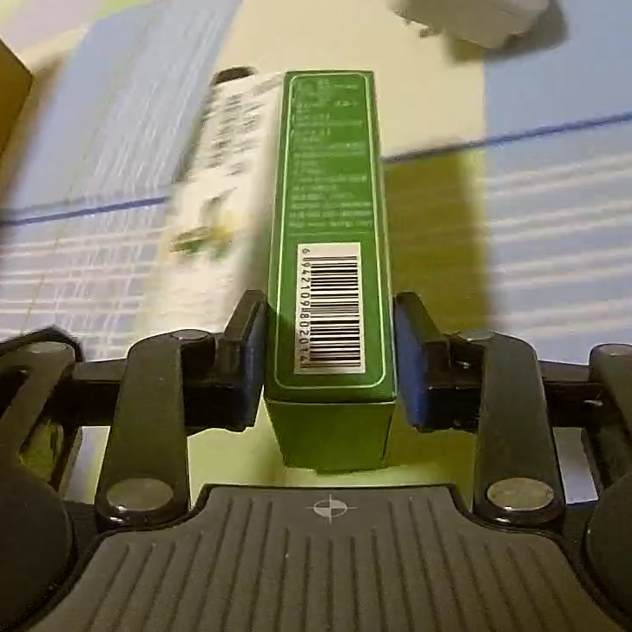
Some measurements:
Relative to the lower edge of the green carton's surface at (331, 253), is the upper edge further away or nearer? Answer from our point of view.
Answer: Further away
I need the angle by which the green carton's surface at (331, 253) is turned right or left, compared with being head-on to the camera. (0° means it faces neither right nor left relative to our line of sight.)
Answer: Left by 4°
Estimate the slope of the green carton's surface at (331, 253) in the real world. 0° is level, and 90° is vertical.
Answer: 22°
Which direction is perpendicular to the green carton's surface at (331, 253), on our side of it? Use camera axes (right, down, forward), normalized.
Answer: x=-0.08, y=-0.44, z=-0.89
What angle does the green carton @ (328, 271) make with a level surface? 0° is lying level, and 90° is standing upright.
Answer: 0°
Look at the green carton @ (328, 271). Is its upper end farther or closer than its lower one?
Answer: Farther
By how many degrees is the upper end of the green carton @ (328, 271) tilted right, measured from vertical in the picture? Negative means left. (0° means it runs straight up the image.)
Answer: -1
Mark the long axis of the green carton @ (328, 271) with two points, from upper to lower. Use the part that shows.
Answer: (326, 70) and (330, 471)
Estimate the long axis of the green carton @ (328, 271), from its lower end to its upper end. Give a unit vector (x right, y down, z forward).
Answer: x=0.00, y=-0.90, z=0.43
